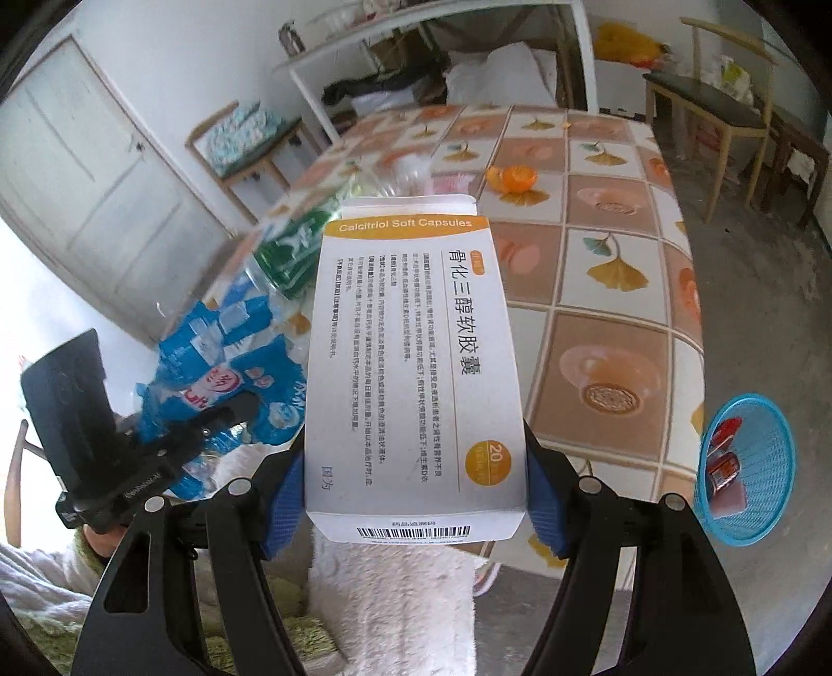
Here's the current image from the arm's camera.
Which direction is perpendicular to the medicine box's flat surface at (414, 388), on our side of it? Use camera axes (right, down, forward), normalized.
(-0.01, -0.41, -0.91)
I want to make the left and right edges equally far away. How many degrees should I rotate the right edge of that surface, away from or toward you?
turn it away from me by 1 degree
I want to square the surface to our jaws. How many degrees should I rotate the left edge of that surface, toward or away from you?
turn it toward me by 1 degree
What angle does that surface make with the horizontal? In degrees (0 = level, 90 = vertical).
20 degrees
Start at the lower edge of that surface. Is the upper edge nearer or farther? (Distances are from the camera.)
farther
